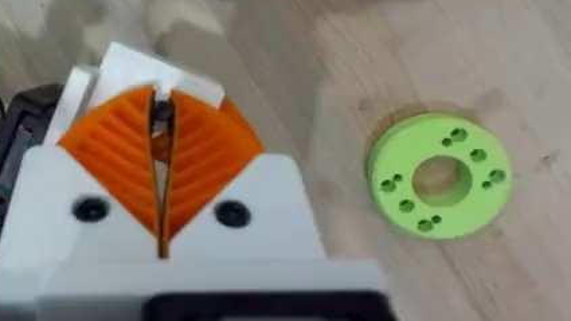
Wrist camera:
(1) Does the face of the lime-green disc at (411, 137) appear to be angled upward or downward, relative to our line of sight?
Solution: Downward.
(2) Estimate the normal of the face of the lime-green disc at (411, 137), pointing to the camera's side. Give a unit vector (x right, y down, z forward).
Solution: x=0.06, y=0.38, z=-0.92
